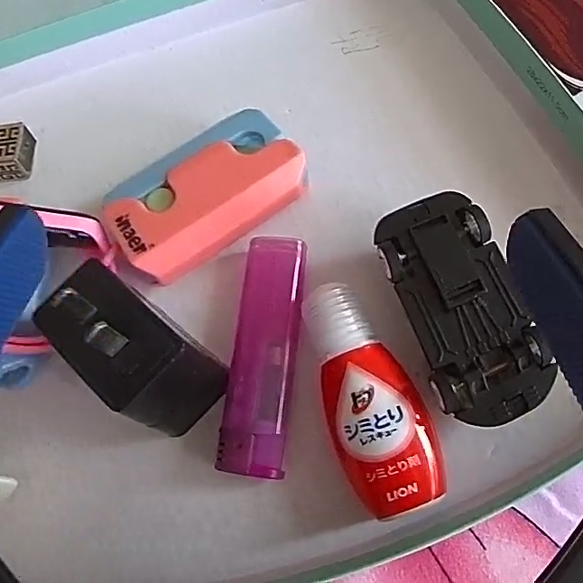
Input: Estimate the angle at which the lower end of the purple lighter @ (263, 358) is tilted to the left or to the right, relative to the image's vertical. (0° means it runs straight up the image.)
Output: Left by 9 degrees.
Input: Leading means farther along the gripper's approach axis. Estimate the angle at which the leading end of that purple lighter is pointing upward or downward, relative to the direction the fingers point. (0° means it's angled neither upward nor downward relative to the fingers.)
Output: Up by 31 degrees.
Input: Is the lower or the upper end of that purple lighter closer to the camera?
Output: Lower.
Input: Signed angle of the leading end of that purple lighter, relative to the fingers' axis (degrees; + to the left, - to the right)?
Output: -9
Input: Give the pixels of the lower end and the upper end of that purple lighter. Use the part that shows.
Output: (244, 477) and (281, 236)
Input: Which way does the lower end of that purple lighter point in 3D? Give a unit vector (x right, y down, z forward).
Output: [-0.12, 0.94, -0.32]
